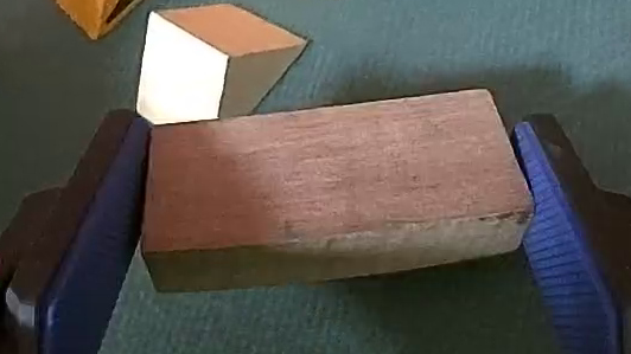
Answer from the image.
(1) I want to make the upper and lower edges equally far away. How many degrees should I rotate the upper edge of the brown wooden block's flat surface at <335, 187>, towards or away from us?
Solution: Turn it 34° towards us
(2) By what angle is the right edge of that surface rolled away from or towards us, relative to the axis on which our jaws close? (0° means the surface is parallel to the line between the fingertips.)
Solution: 2° towards
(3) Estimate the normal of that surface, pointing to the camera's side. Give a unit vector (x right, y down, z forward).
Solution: (-0.04, -0.56, -0.82)
